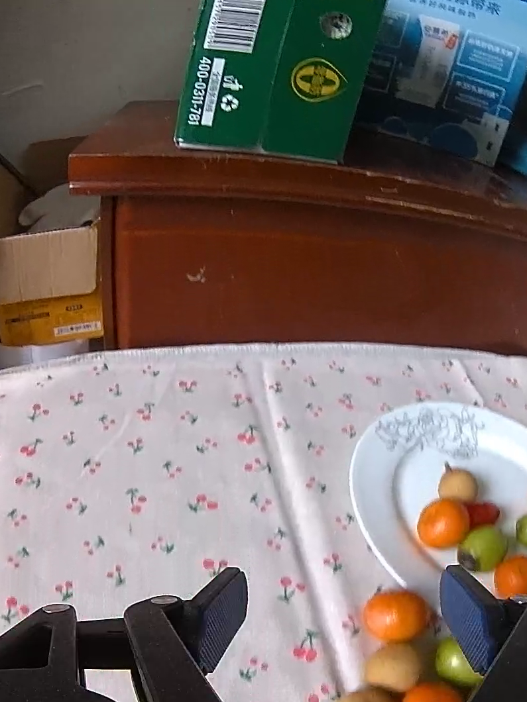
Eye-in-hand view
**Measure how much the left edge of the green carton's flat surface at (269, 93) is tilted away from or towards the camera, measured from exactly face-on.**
towards the camera by 3°

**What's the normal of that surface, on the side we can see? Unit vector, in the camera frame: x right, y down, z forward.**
x=0.07, y=0.55, z=-0.83

